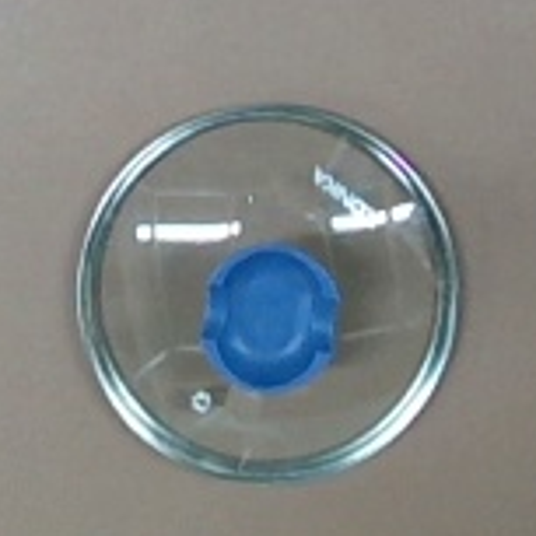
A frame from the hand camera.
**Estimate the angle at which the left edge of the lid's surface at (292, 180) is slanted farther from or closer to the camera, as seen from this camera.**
closer by 1°

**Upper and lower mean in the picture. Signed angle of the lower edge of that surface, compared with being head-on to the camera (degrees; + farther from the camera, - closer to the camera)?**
9

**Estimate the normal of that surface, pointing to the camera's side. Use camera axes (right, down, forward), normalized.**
(0.00, 0.21, -0.98)

